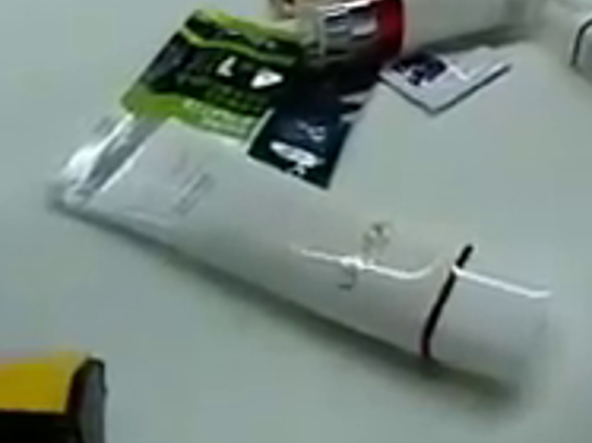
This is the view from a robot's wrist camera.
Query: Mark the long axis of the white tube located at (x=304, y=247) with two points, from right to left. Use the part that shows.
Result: (x=539, y=344) and (x=80, y=130)
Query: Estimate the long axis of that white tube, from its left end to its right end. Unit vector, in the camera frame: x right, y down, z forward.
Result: (0.79, 0.35, -0.51)
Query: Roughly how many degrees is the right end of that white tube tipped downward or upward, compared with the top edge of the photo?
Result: downward by 25°
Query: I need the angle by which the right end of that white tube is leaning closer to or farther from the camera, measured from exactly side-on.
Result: closer to the camera by 34°
